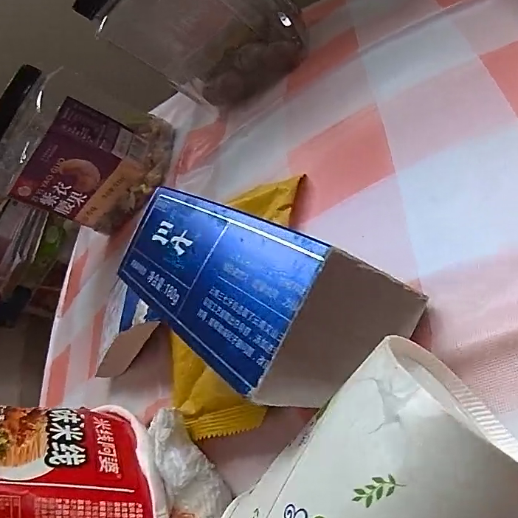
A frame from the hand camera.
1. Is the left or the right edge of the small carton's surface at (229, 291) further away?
left
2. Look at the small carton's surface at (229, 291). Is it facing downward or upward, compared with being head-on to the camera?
up
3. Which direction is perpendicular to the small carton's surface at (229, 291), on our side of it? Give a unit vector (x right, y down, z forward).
x=-0.68, y=-0.41, z=-0.60
